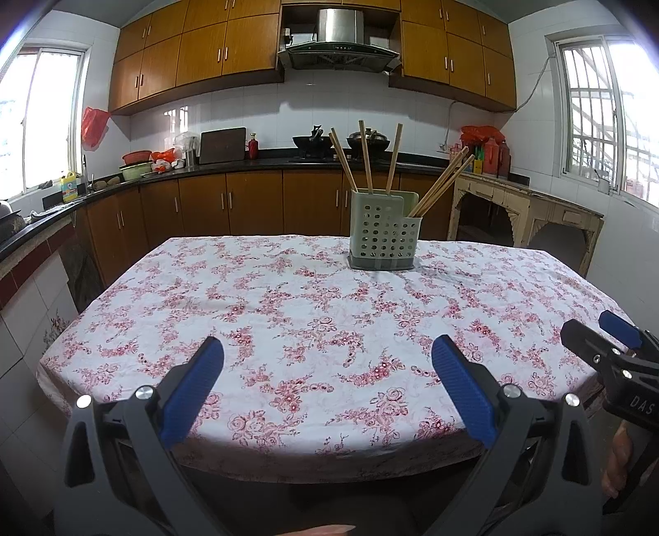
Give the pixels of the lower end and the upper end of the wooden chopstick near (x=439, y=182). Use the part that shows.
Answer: (x=410, y=218) and (x=467, y=147)
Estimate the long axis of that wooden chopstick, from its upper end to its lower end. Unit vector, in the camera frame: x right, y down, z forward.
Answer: (-0.44, 0.60, 0.67)
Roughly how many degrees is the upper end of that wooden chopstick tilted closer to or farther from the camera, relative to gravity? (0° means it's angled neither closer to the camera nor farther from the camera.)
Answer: 9° closer
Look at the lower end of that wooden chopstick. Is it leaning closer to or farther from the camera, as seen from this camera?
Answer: Farther
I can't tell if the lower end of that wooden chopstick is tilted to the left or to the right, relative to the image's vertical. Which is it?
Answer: Left
